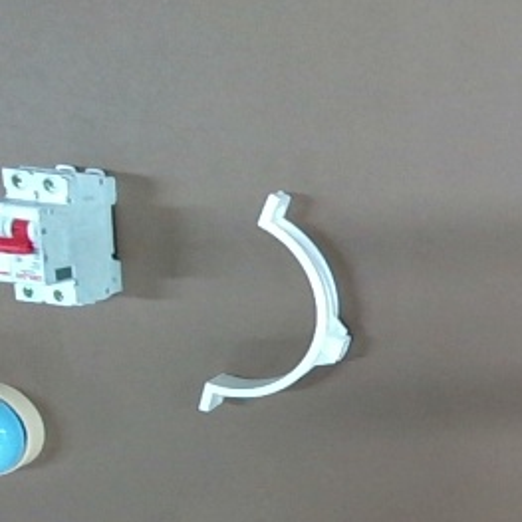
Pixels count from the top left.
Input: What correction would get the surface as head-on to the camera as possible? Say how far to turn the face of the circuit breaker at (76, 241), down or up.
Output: Turn it up by 8°.
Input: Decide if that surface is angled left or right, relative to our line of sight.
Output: Right.
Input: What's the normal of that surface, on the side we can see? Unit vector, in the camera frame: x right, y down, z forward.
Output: x=0.89, y=0.10, z=-0.45
